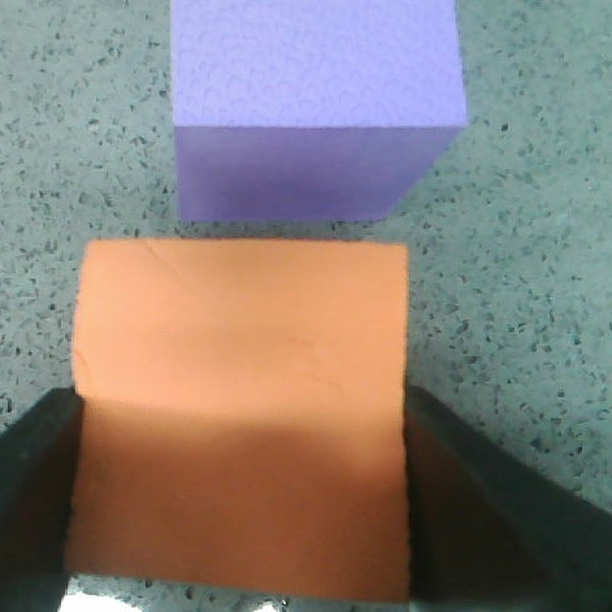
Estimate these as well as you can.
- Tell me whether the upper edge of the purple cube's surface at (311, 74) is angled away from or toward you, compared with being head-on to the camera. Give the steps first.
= Normal (right, down, forward): x=0.15, y=-0.19, z=-0.97
Result: away
